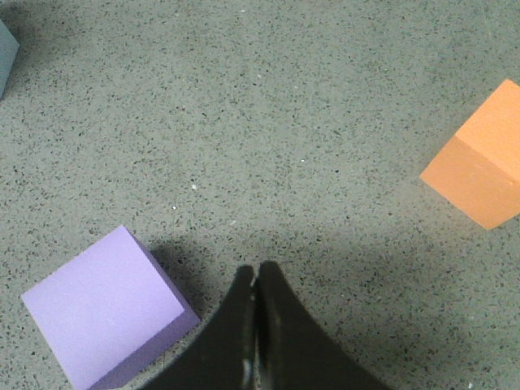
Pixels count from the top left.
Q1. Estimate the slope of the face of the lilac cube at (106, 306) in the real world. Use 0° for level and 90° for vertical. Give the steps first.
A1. Normal (right, down, forward): (0.01, -0.35, -0.93)
Up: (0.01, -0.37, -0.93)
Result: 1°

